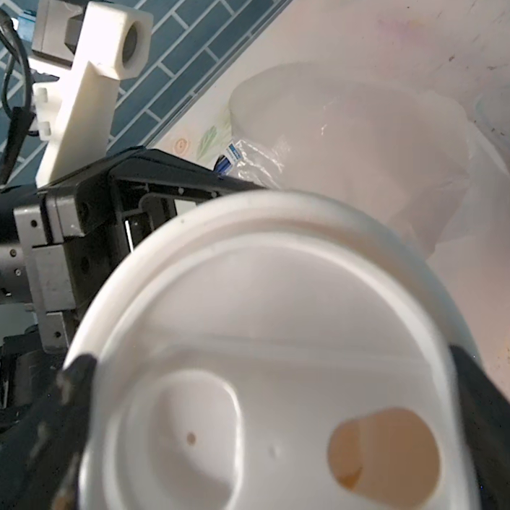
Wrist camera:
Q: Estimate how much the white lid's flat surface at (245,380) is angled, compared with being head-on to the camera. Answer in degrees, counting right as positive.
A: -3
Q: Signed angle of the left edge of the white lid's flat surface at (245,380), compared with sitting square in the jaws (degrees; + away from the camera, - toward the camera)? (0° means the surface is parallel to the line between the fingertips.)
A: 2
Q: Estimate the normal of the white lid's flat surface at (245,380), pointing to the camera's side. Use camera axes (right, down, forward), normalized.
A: (-0.03, -0.12, -0.99)
